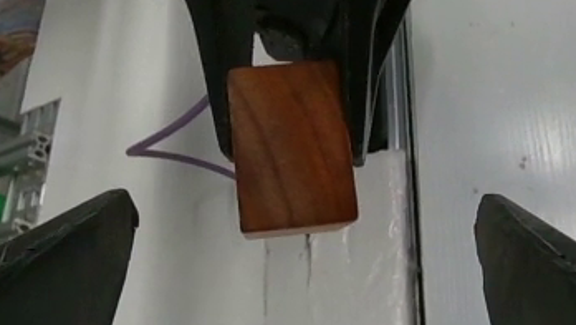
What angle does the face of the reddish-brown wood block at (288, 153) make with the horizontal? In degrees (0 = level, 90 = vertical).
38 degrees.
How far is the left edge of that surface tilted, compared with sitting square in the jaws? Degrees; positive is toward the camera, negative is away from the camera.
3
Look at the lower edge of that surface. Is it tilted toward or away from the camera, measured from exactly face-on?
Toward.
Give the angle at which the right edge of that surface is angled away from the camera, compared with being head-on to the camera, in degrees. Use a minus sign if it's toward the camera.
-1
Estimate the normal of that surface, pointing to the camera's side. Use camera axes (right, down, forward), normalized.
(-0.02, -0.19, -0.98)
